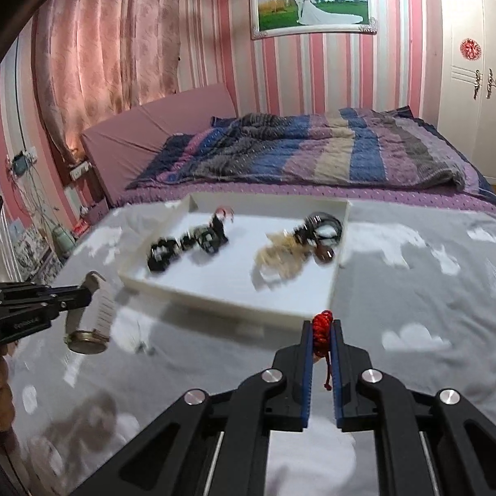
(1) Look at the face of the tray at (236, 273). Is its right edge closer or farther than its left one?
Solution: closer
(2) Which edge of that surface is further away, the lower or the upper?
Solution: upper
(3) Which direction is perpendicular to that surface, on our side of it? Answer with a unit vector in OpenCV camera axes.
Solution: x=-0.21, y=-0.75, z=-0.62
